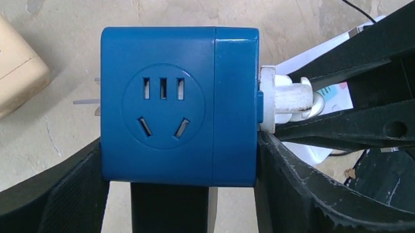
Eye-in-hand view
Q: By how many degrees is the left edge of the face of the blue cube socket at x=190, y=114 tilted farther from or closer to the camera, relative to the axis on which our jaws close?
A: Farther from the camera by 6°
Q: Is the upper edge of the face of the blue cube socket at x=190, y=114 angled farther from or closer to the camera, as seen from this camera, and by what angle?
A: Closer to the camera by 7°
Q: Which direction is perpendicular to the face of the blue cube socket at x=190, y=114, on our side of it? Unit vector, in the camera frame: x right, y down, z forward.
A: [-0.09, 0.12, -0.99]
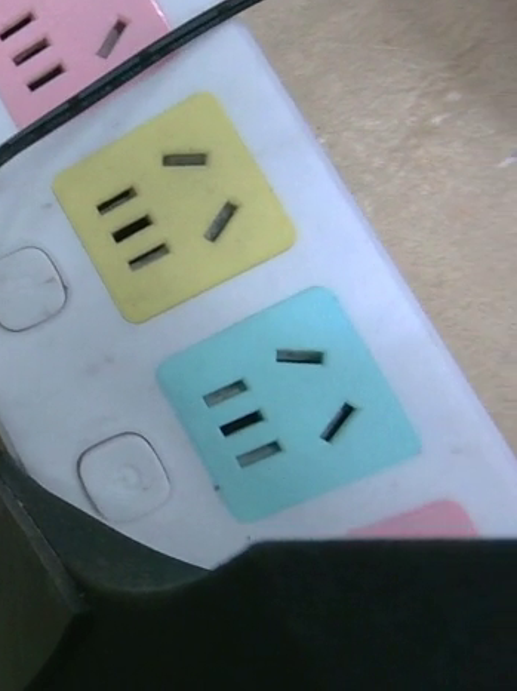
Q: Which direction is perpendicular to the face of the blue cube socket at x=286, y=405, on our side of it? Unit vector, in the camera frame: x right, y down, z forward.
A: [0.19, -0.02, -0.98]
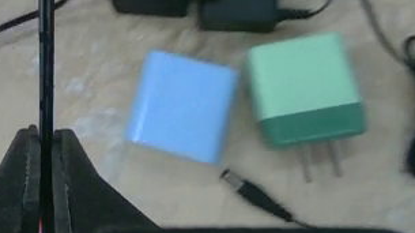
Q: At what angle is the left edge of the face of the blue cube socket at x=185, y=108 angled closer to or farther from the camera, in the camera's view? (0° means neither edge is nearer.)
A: Closer to the camera by 3°
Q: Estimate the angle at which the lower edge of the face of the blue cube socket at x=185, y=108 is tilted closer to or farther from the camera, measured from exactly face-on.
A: Closer to the camera by 7°
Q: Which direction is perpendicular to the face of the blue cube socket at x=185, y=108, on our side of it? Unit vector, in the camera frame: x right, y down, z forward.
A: [0.08, -0.10, -0.99]
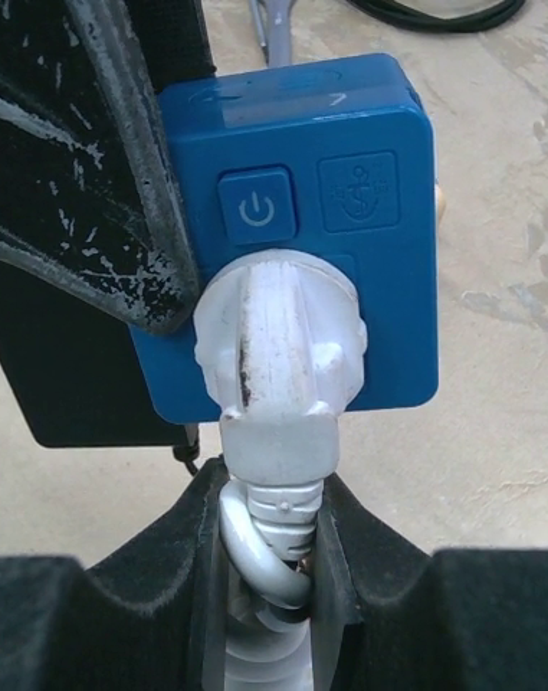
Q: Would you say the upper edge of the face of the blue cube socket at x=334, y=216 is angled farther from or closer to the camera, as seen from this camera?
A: Closer to the camera
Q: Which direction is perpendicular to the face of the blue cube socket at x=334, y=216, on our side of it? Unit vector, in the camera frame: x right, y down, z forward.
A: [-0.01, 0.48, -0.88]
